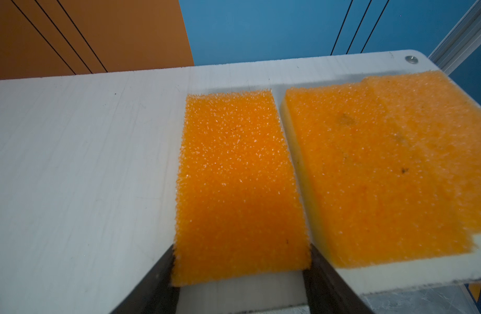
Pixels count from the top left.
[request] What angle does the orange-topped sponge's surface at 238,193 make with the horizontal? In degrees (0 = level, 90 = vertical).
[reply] 2°
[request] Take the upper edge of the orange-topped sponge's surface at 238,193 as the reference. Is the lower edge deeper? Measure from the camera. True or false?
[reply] False
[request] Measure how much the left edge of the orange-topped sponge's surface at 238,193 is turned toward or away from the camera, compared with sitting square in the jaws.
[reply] 1° toward
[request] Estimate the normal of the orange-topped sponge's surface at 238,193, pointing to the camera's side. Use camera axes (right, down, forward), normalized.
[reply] (-0.01, -0.49, -0.87)
